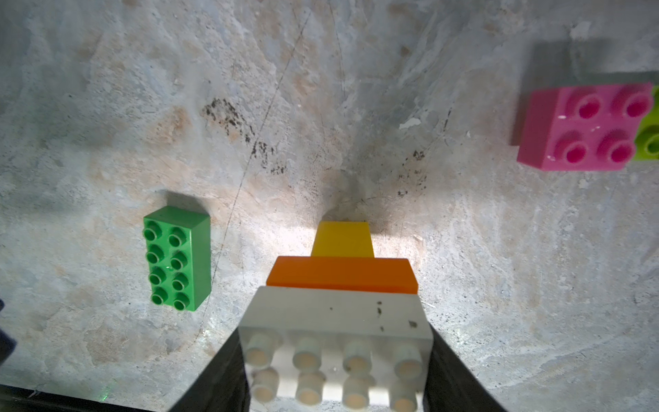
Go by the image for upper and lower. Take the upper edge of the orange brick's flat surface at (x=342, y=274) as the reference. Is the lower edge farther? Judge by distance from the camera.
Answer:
no
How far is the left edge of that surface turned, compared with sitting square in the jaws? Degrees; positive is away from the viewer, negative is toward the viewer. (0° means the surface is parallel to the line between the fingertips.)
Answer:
0
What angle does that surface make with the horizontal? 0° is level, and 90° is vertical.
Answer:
89°
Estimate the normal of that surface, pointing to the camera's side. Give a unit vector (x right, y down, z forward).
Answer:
x=-0.01, y=-0.93, z=-0.38
